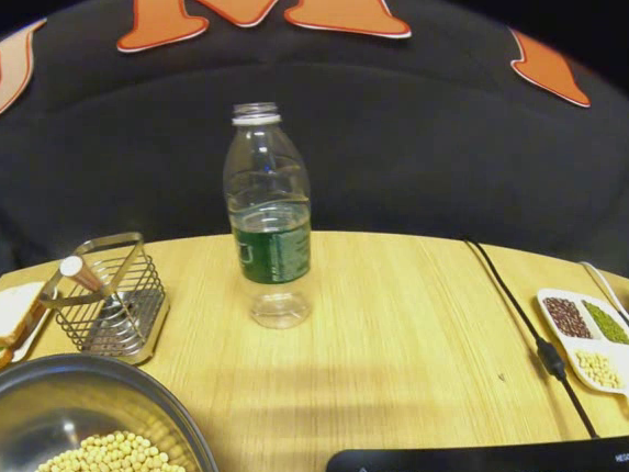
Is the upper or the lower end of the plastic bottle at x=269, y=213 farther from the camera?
The lower end

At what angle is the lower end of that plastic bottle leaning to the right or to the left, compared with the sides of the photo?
7° to the right

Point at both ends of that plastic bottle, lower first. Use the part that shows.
x=281, y=328 and x=254, y=103

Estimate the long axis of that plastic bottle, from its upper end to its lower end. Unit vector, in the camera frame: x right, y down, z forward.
x=0.02, y=0.95, z=0.32

